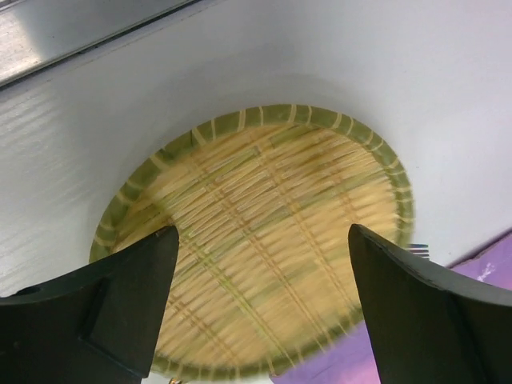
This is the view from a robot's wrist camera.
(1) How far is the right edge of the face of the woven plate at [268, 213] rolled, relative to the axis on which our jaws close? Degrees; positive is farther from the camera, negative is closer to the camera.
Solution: 20
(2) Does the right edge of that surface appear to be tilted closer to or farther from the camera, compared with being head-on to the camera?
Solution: Farther.
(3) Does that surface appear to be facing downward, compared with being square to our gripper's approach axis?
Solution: No.
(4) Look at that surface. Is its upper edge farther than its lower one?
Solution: No.
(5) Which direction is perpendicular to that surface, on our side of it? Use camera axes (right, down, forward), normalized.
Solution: (0.32, 0.47, -0.82)
